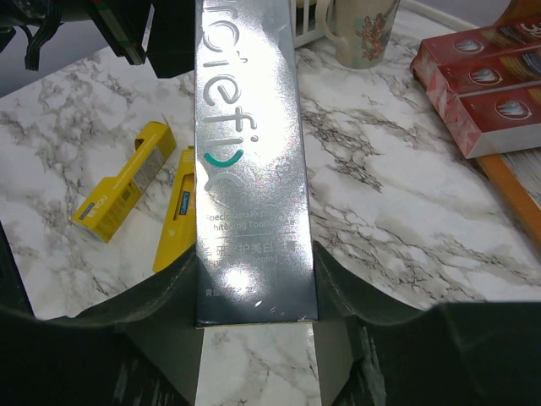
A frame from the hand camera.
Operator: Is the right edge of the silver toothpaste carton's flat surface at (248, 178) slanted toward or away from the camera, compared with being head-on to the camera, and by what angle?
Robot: toward by 5°
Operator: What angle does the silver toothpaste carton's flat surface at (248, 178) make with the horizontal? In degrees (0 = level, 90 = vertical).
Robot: 18°
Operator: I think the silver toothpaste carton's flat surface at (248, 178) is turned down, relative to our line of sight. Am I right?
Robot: no
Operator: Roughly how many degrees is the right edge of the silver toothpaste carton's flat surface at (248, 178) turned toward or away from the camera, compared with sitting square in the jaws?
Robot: toward by 1°
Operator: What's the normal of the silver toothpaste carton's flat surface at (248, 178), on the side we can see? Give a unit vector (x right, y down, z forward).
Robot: [-0.03, -0.27, -0.96]
